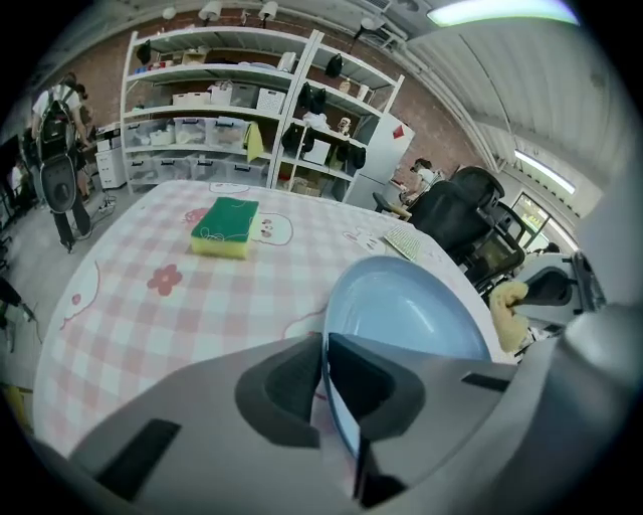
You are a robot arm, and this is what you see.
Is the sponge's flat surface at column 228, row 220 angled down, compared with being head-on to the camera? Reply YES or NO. NO
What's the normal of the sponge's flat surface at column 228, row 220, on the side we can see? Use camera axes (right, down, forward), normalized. (0.32, -0.69, -0.65)
